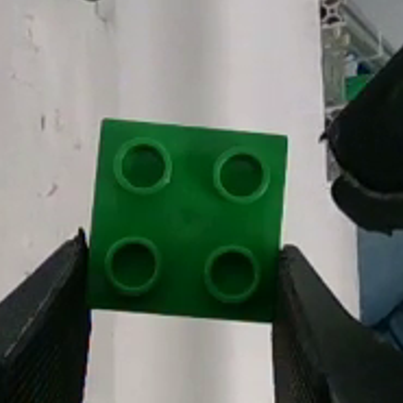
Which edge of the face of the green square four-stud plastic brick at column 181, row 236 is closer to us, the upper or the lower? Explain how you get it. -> Normal (right, down, forward): x=0.01, y=0.10, z=-0.99
Result: the upper edge
